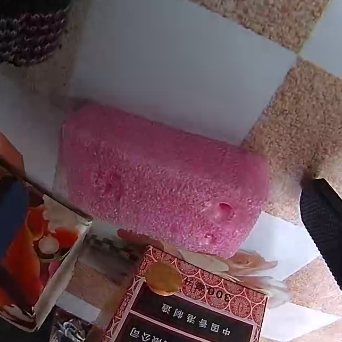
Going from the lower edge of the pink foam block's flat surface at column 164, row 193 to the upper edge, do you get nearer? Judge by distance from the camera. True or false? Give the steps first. Normal (right, down, forward): [-0.24, 0.53, -0.81]
Result: true
